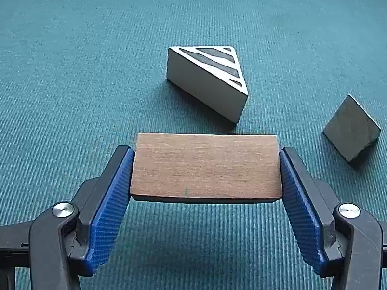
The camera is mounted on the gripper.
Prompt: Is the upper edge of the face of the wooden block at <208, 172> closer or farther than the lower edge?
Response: Farther

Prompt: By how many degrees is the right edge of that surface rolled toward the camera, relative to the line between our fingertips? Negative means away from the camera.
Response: 0

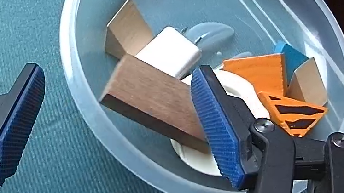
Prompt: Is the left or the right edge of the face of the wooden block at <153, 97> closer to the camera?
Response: Left

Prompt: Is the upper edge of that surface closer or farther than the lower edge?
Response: Farther

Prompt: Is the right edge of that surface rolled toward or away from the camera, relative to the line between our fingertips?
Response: Away

